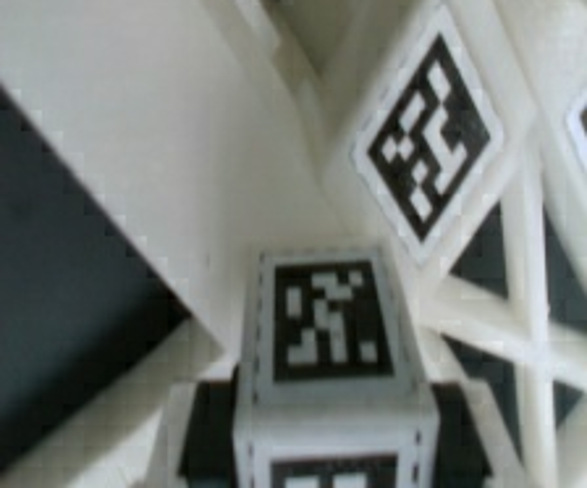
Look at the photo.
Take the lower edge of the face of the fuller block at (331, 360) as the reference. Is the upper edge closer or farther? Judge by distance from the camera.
Farther
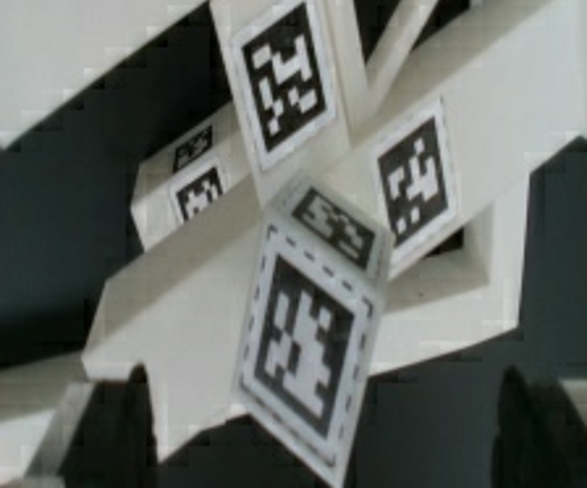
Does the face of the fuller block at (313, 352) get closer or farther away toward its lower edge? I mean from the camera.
Farther away
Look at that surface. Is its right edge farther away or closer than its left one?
Closer
